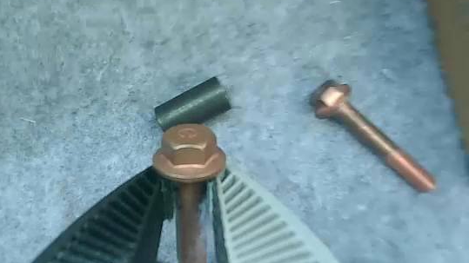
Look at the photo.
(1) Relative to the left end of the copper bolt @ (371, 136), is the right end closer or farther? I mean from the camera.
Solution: farther
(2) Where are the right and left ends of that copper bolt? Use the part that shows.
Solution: (432, 189) and (317, 88)
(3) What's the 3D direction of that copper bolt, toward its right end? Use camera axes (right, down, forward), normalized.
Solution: x=0.75, y=0.61, z=0.27
